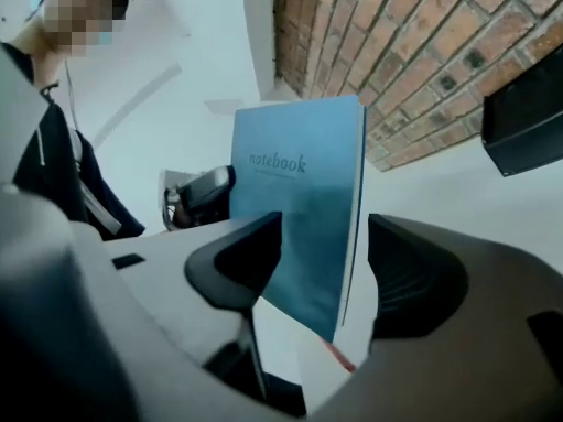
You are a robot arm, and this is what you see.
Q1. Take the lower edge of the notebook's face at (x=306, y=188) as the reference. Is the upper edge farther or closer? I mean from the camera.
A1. closer

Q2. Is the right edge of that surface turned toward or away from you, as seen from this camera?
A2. toward me

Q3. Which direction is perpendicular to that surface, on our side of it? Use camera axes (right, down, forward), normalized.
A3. (-0.68, 0.24, -0.70)

